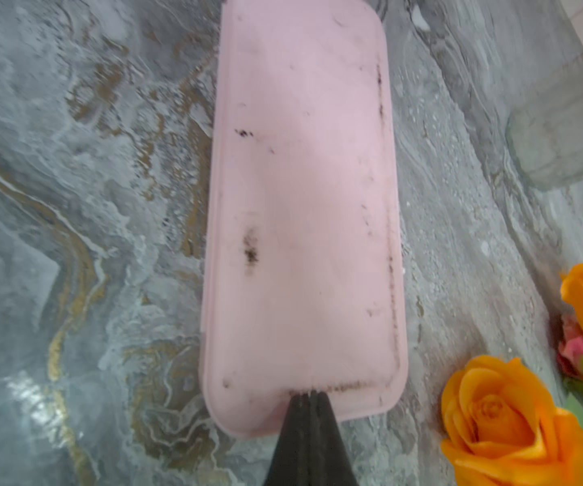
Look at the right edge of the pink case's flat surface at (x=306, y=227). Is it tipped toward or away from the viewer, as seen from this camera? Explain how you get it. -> Normal (right, down, forward): x=0.35, y=-0.20, z=-0.92
Result: away
